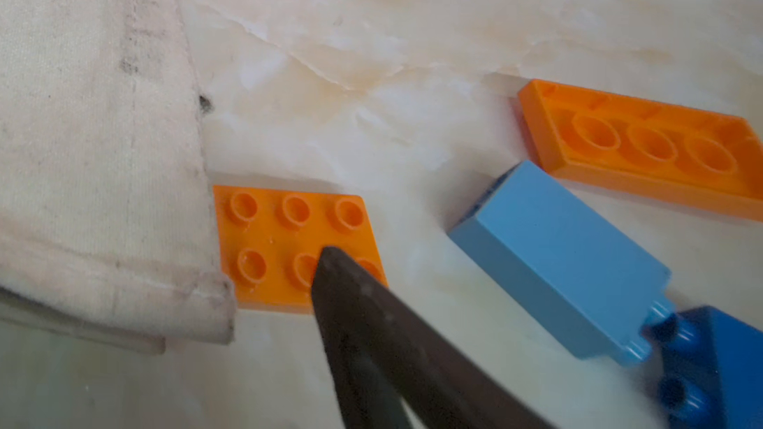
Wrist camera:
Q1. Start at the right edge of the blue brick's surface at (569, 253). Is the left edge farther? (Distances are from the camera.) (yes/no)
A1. No

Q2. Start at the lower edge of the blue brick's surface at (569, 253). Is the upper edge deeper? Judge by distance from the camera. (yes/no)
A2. Yes

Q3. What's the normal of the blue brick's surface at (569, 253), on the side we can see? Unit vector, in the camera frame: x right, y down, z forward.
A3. [0.40, -0.36, -0.84]

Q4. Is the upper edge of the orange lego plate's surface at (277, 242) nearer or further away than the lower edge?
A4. Further away

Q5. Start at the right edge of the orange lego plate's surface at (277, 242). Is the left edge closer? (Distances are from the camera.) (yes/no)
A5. Yes

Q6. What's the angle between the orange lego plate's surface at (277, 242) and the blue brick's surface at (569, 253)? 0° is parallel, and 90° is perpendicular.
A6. 3 degrees

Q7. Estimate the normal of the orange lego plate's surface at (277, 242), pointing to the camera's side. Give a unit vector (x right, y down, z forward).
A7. [0.42, -0.31, -0.85]

